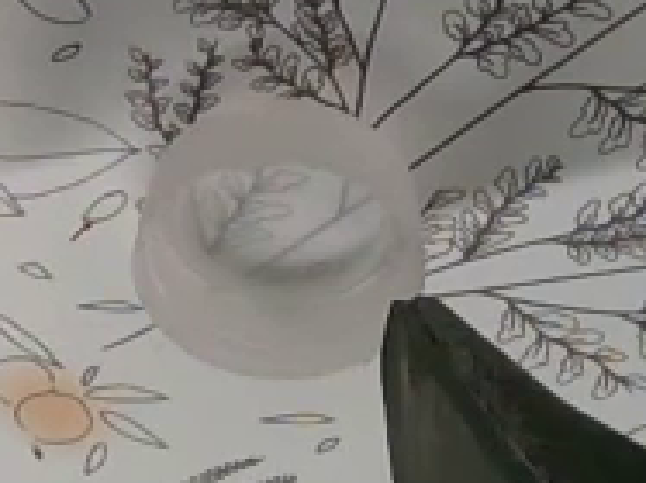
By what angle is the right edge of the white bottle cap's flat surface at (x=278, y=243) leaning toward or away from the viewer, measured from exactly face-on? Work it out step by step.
Normal (right, down, forward): x=-0.03, y=0.62, z=-0.79
Result: 4 degrees toward the viewer
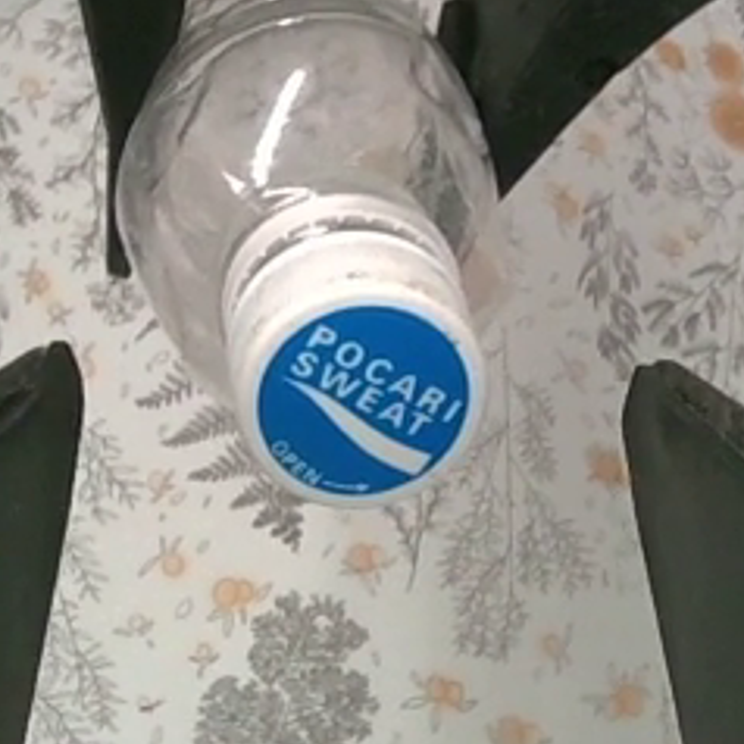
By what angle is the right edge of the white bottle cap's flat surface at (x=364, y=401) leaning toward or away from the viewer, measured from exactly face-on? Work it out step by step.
Normal (right, down, forward): x=0.16, y=0.45, z=-0.88
Result: 10 degrees away from the viewer
